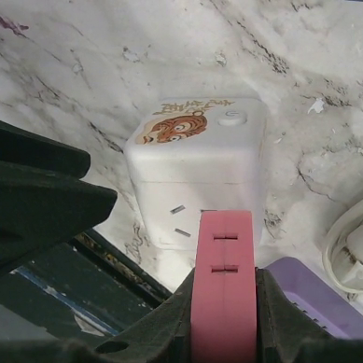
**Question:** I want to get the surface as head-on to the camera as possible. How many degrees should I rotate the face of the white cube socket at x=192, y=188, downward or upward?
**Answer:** turn it 36° upward

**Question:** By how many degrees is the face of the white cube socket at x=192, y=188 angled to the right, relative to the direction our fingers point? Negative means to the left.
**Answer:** -7

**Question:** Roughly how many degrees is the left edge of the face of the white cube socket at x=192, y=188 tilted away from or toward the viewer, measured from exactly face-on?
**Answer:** 17° away from the viewer

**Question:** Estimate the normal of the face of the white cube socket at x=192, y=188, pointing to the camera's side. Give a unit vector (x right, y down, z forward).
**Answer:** x=-0.26, y=0.56, z=-0.79

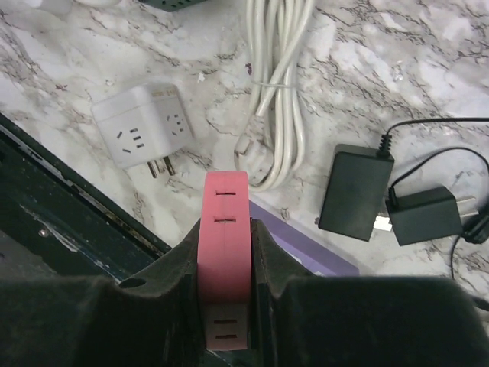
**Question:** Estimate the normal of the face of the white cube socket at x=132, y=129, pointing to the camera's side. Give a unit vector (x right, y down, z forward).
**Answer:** x=-0.23, y=0.36, z=-0.91

